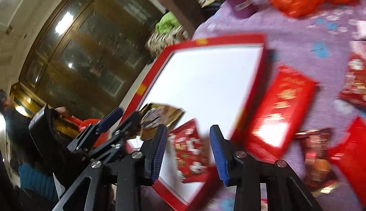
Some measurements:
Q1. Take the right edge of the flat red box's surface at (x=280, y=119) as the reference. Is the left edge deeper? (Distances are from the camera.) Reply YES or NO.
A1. YES

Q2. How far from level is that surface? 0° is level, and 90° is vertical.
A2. 6 deg.

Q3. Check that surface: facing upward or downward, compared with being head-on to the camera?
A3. Up.

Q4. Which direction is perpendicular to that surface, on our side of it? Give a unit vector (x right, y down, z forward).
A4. (-0.68, -0.43, -0.59)

